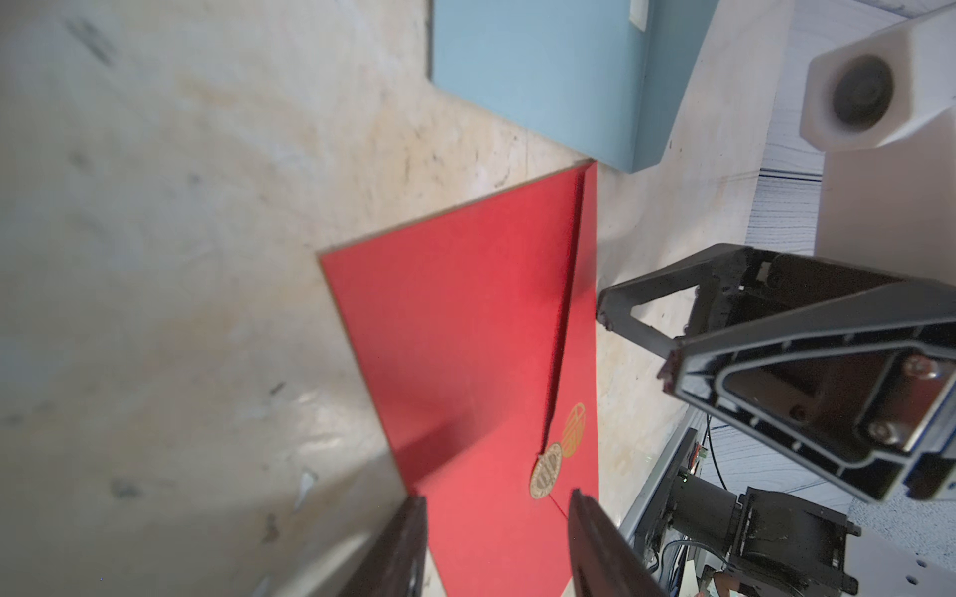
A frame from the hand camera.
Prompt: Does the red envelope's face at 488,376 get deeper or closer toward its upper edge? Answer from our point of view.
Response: Closer.

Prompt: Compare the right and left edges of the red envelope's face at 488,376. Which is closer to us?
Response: Left.

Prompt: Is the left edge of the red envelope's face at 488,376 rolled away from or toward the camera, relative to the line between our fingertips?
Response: Toward.

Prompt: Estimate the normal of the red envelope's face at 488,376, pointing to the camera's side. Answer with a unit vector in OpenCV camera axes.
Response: [0.70, 0.19, -0.68]

